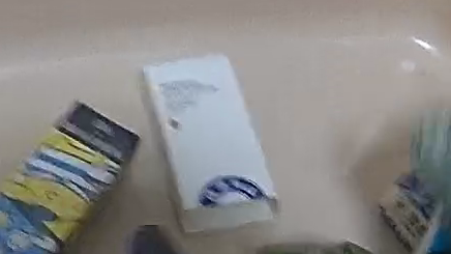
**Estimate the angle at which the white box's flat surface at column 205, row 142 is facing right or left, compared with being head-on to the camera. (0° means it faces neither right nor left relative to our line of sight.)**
right by 11 deg

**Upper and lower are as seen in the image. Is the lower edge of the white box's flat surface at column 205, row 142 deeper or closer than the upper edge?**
closer

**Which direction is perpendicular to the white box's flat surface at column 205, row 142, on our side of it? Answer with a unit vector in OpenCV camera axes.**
x=0.18, y=-0.59, z=-0.79

